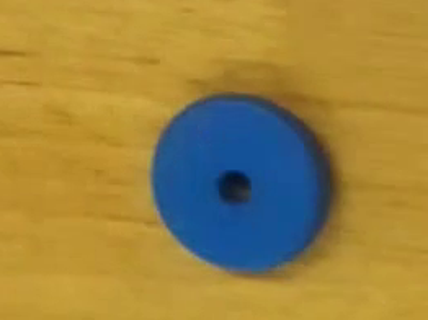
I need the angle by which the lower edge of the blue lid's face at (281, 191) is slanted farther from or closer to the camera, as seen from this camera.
7° farther from the camera

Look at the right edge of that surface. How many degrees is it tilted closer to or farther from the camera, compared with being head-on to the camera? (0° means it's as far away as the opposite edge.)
18° closer to the camera

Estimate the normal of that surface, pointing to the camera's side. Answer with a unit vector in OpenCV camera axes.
(-0.36, 0.09, -0.93)

